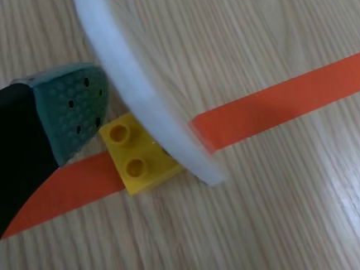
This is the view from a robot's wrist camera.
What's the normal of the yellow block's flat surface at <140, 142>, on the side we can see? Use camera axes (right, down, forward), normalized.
[-0.18, -0.09, -0.98]
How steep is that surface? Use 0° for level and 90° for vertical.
5°
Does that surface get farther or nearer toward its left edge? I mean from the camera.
Farther
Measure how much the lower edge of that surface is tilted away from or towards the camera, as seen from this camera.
Towards by 4°
